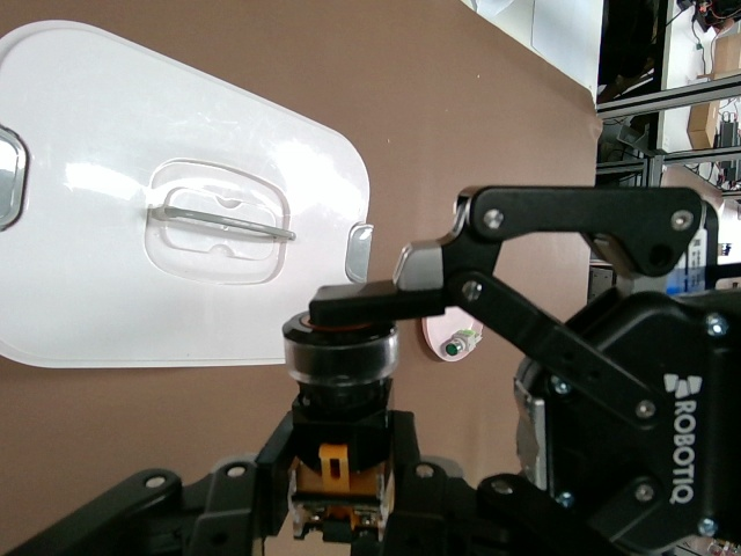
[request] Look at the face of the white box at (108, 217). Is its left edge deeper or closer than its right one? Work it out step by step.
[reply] Normal (right, down, forward): x=0.68, y=0.07, z=-0.73
Result: Closer.
